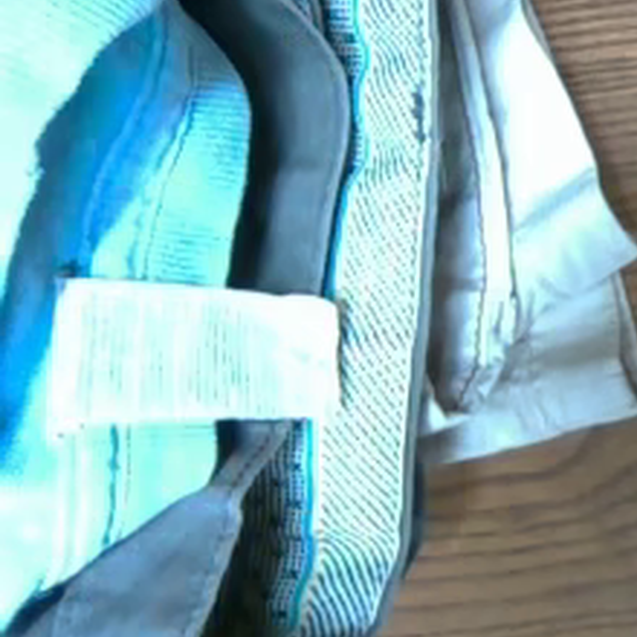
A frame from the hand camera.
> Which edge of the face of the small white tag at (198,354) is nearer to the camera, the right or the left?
Left.
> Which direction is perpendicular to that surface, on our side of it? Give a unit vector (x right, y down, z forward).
x=0.42, y=-0.02, z=-0.91
